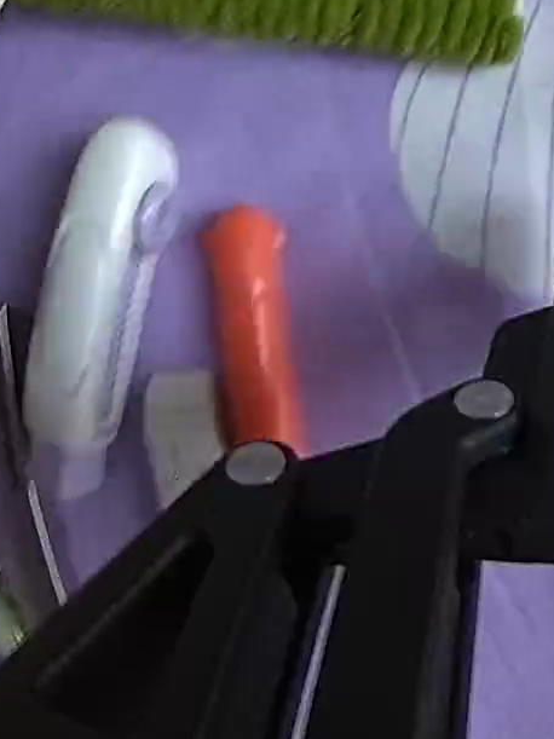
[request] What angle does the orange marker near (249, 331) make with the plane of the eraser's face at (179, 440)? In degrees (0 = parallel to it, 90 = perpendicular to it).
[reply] 6°
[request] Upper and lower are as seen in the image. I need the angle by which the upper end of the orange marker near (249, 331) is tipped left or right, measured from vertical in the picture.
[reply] 5° left
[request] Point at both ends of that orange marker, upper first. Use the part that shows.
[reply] (241, 206) and (264, 455)
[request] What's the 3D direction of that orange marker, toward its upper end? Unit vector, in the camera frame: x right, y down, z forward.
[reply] (-0.07, -1.00, -0.03)
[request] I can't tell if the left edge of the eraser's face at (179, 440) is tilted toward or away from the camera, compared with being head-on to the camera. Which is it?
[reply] away from the camera
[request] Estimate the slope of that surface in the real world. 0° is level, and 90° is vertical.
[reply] 6°
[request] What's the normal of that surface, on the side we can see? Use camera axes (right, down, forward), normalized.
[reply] (-0.27, -0.06, -0.96)
